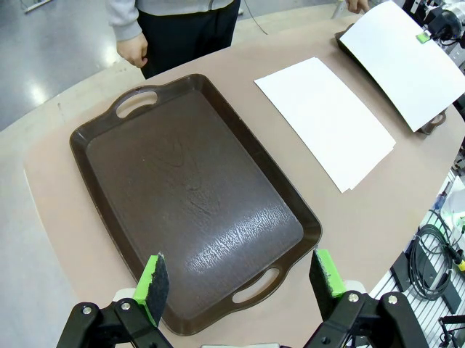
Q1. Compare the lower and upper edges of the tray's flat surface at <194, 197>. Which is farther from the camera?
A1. the upper edge

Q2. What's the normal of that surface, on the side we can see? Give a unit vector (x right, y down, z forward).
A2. [0.15, -0.38, -0.91]

